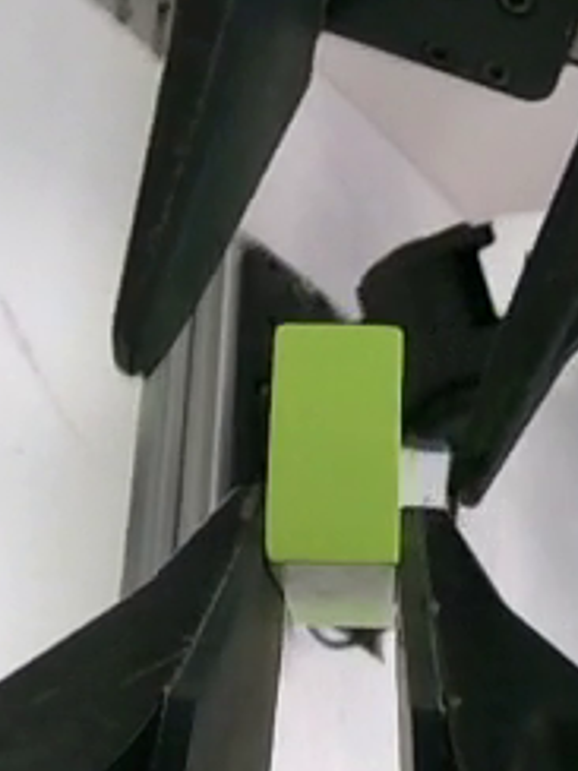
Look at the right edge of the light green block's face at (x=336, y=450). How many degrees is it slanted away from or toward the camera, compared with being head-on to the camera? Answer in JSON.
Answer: {"direction": "toward", "degrees": 3}
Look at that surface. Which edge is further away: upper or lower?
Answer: the upper edge
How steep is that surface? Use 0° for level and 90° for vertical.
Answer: 57°
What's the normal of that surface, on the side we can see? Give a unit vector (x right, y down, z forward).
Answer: x=-0.08, y=-0.28, z=-0.96
